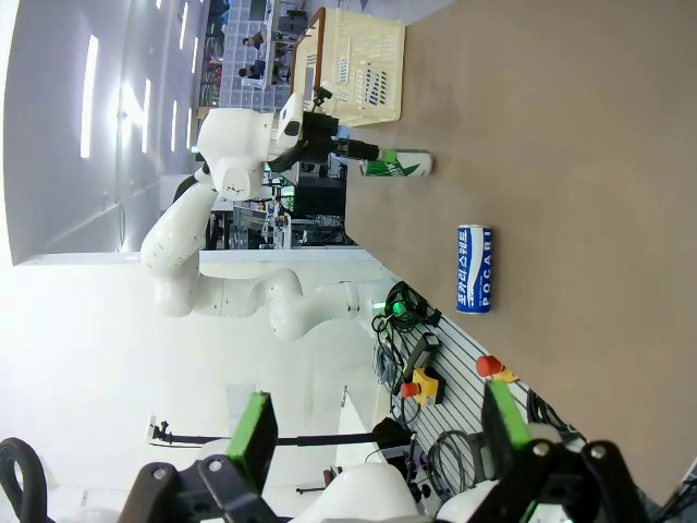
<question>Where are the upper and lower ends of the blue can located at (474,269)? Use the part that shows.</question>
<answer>(474,226) and (473,313)</answer>
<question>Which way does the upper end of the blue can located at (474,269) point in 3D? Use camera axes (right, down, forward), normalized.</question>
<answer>(-0.01, -1.00, -0.03)</answer>
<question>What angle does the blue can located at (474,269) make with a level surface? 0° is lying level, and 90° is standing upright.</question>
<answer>0°</answer>
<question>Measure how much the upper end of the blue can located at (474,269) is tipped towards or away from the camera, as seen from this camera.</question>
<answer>Towards by 3°</answer>
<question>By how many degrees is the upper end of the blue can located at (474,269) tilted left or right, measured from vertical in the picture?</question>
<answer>0°</answer>
